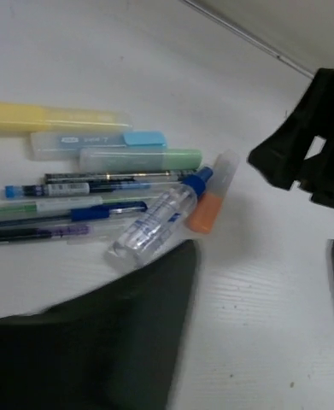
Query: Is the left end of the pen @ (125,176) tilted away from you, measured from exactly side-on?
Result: No.
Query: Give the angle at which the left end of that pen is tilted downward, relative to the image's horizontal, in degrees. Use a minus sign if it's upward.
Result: 2
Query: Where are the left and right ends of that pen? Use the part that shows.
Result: (44,179) and (195,174)
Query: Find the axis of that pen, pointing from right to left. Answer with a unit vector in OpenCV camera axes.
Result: [-0.90, 0.09, -0.43]
